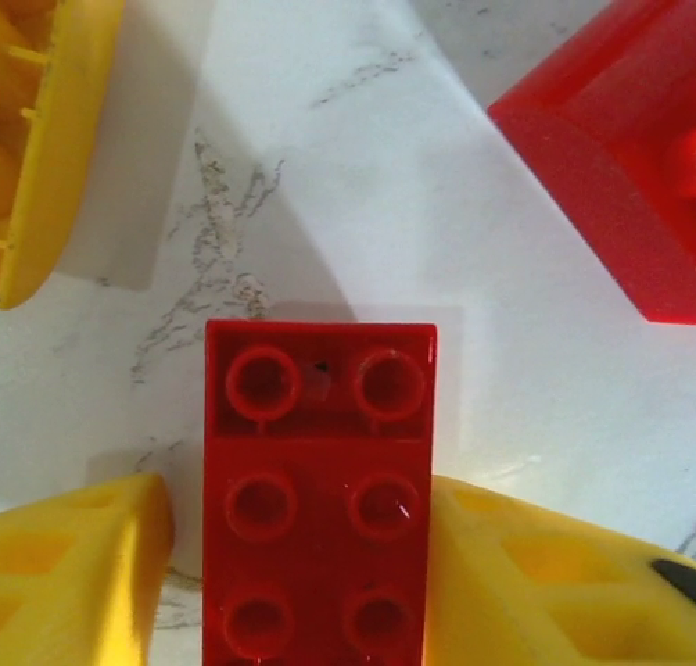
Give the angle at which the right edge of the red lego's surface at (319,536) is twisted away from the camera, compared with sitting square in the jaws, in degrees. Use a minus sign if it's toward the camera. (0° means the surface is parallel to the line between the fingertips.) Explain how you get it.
Normal (right, down, forward): x=0.11, y=0.09, z=-0.99
Line between the fingertips: x=0.99, y=0.01, z=0.11
Result: 0

